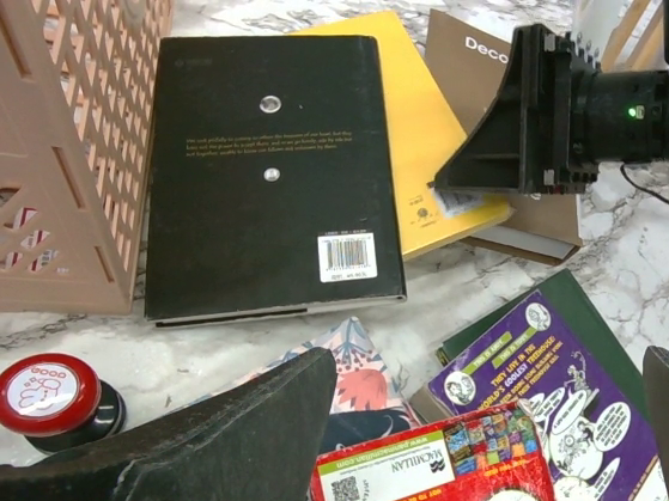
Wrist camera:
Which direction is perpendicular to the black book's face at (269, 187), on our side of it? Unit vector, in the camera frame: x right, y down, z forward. (-0.14, -0.43, -0.89)
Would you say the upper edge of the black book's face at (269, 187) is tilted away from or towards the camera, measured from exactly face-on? away
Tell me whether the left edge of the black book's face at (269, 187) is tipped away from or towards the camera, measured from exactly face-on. away
